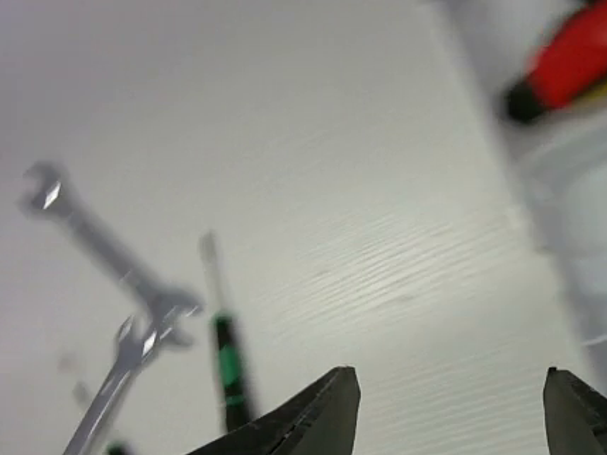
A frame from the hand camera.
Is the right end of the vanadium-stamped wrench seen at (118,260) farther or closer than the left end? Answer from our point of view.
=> Closer.
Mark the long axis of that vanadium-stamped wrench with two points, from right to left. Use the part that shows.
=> (199,336) and (24,171)
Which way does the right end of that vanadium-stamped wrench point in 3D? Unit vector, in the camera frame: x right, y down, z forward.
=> x=0.67, y=0.54, z=-0.51
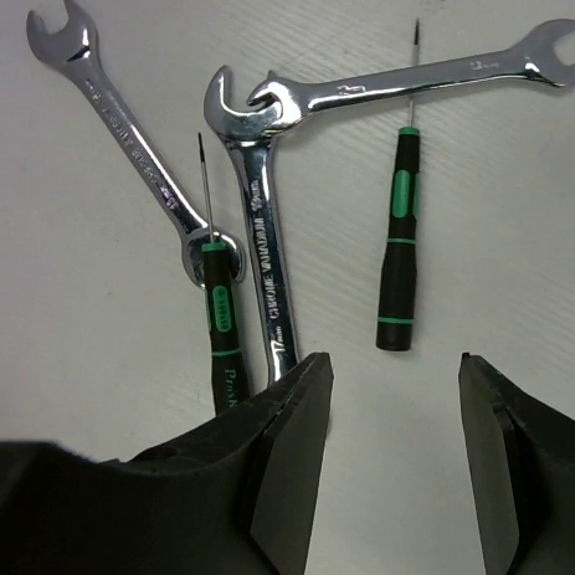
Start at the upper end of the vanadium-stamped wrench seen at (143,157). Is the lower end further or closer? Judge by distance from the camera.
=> Closer.
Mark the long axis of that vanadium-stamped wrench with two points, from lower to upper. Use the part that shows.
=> (220,274) and (42,7)
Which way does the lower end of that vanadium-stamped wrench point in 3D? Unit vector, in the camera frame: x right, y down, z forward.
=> x=0.54, y=0.83, z=-0.11
